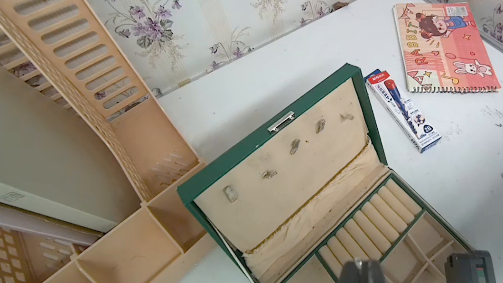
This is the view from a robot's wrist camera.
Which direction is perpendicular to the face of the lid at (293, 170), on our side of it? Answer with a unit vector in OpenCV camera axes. x=0.42, y=0.40, z=-0.82
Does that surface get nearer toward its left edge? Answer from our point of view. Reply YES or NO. YES
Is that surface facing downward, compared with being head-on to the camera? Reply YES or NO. YES
